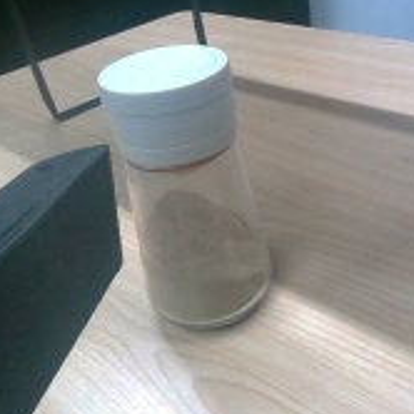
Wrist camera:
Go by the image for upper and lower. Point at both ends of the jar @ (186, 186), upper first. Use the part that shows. (158, 48) and (216, 327)
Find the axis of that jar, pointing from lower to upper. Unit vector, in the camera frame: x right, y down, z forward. x=-0.17, y=-0.84, z=-0.52
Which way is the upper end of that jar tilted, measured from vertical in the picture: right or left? left
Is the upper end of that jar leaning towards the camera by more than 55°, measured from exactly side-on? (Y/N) N
